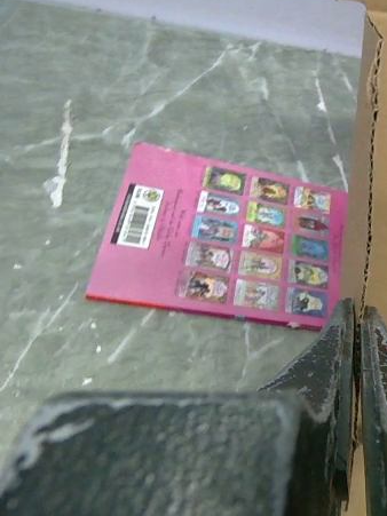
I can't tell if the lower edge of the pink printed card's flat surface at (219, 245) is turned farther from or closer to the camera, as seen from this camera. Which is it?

closer

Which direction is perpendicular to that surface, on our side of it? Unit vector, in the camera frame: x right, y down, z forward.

[0.06, -0.48, -0.87]

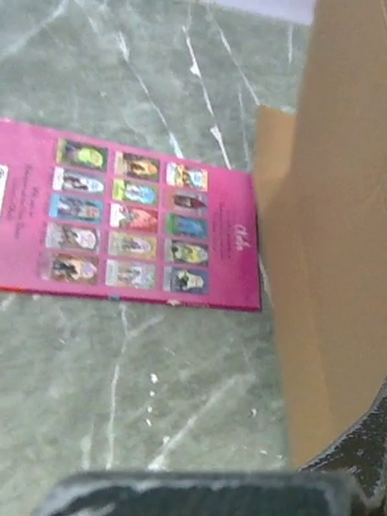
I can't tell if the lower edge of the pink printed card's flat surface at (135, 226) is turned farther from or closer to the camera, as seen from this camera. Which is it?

closer

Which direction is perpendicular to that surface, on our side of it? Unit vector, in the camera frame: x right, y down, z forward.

[0.19, -0.49, -0.85]

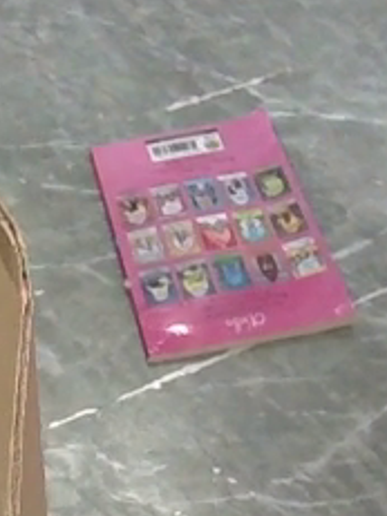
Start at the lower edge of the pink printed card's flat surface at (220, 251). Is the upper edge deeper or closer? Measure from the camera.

deeper

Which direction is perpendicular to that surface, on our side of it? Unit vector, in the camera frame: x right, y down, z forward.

[0.02, -0.70, -0.72]

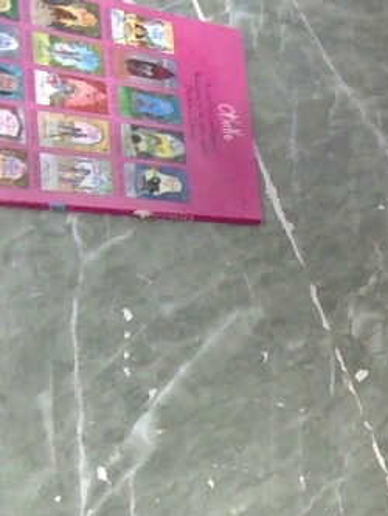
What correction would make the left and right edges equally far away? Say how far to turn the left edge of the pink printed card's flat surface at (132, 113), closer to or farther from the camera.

turn it farther from the camera by 7°

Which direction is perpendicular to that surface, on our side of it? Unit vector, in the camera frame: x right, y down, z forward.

[0.14, -0.40, -0.91]

